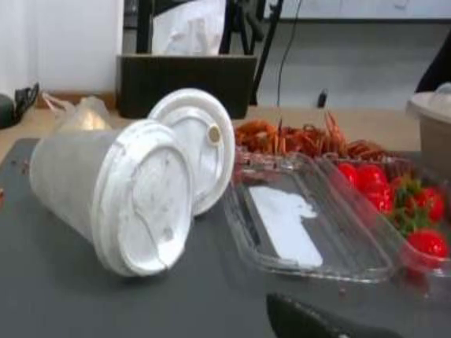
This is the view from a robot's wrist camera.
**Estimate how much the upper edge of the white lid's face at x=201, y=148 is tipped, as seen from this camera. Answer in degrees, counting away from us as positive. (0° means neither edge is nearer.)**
-1

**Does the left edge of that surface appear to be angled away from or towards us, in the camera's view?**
Towards

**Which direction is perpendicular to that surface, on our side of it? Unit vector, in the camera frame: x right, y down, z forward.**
(0.31, 0.05, -0.95)

